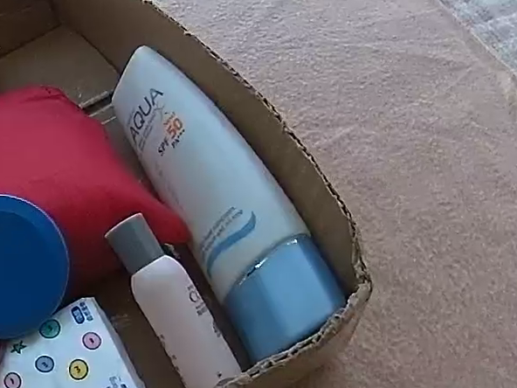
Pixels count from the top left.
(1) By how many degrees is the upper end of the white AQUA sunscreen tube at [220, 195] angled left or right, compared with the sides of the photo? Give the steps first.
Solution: Ends: upper [120, 61]; lower [304, 338]
Result: Left by 34°
